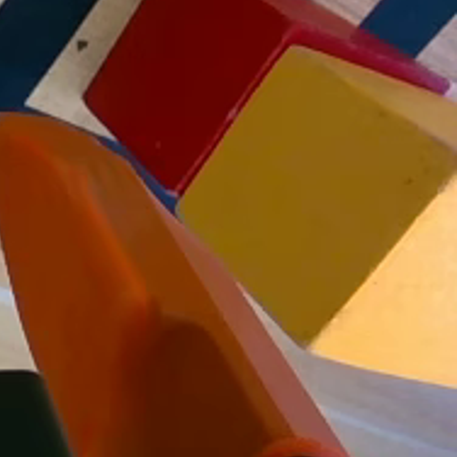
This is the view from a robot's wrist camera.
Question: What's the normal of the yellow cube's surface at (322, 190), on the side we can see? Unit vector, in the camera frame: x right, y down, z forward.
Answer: [-0.68, -0.20, -0.70]

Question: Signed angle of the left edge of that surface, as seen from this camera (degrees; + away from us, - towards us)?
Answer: 40

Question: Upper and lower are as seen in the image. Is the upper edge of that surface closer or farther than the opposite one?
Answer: farther

